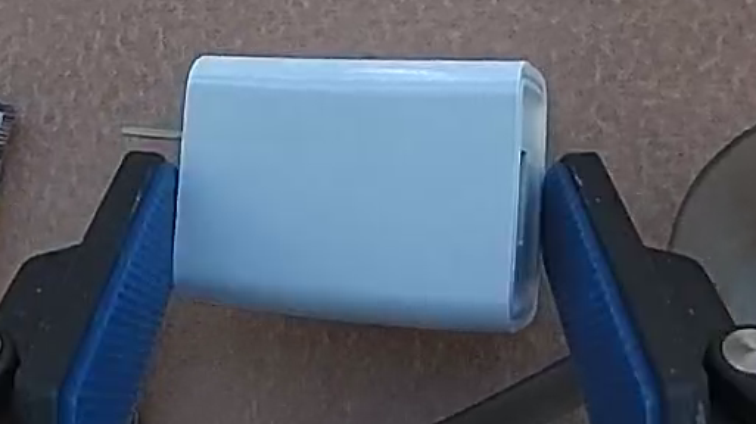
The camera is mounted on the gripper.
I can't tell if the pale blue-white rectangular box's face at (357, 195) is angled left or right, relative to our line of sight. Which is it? Left.
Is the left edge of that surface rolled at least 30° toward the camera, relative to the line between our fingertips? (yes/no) No.
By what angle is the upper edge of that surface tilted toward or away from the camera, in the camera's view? Toward the camera by 1°.
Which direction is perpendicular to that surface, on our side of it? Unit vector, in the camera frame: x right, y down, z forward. (-0.22, 0.04, -0.97)
